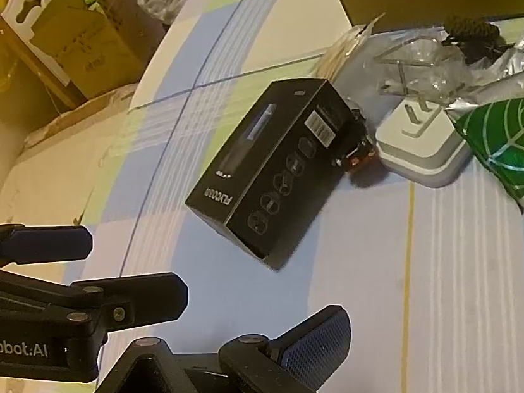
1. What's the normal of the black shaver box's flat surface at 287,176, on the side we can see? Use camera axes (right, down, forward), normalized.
(0.43, 0.16, -0.89)
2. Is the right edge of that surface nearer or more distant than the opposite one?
more distant
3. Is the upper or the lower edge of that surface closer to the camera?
upper
